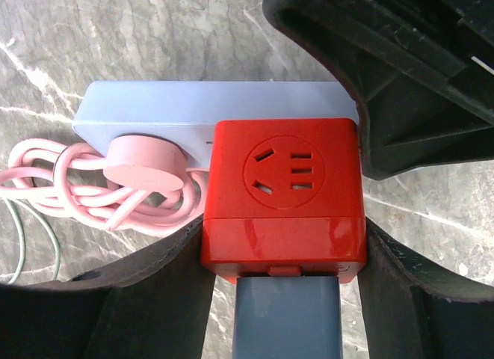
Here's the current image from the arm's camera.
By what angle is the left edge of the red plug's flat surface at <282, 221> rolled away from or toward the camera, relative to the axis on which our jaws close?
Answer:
away from the camera by 1°
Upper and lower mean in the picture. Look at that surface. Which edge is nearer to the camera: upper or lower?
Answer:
the lower edge
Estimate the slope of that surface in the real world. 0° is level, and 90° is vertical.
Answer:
32°
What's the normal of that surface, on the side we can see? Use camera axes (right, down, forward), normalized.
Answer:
(-0.18, -0.34, -0.92)
